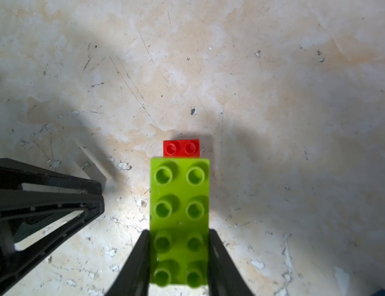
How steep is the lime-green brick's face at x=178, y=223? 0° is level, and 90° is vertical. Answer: 8°
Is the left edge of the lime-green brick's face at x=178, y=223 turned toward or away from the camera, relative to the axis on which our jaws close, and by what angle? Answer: 0°
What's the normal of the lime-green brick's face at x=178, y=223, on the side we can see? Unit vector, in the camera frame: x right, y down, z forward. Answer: x=0.10, y=-0.05, z=-0.99
